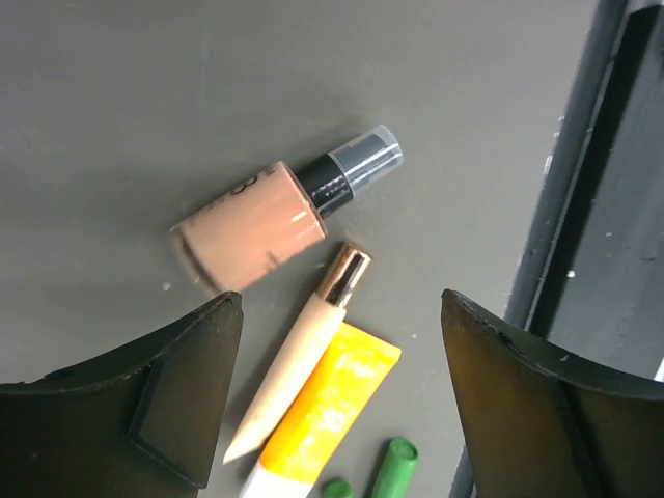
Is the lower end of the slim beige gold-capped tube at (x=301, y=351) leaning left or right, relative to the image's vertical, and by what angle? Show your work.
Ends: lower (x=233, y=467); upper (x=359, y=249)
Result: 30 degrees left.
